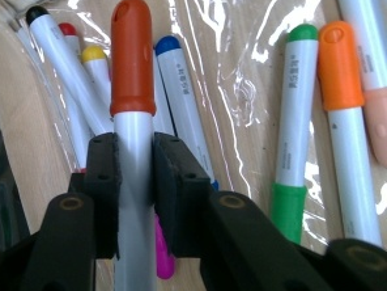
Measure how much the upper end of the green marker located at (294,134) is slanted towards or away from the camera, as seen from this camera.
Towards by 2 deg.

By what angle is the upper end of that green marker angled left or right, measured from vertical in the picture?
Right by 5 deg.

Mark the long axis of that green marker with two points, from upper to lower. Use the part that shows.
(304,24) and (284,240)

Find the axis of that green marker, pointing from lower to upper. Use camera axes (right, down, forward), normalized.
(0.07, -0.99, -0.09)

